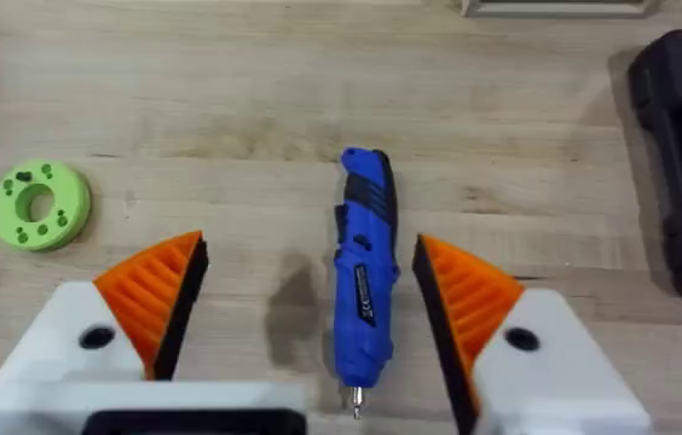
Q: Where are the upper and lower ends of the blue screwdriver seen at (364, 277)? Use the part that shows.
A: (371, 148) and (357, 418)
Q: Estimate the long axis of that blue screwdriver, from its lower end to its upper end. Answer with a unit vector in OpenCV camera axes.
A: x=0.07, y=-0.96, z=0.28
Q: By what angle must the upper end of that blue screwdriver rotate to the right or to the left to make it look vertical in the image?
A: turn it 3 deg to the left
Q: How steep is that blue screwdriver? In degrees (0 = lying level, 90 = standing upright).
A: 3 deg
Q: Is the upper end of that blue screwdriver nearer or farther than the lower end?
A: farther
